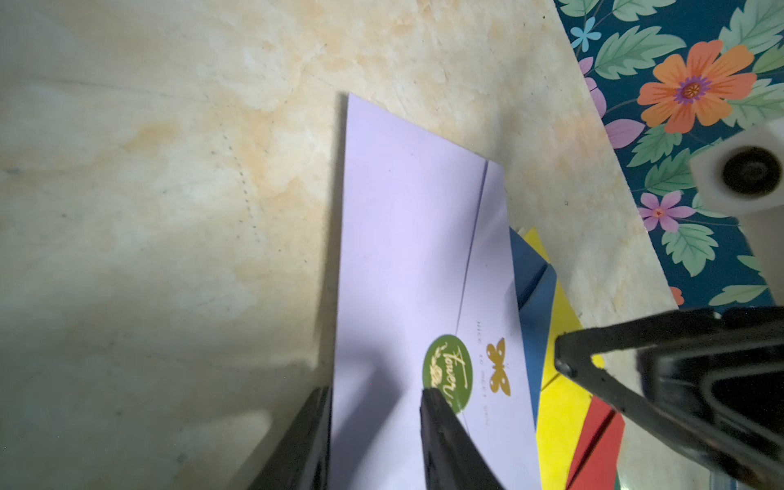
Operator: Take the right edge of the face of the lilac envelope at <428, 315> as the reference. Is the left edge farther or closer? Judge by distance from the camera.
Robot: closer
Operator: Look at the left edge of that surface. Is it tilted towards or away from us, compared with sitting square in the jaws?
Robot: towards
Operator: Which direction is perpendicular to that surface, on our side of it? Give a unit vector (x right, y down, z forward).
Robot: x=0.55, y=-0.20, z=-0.81
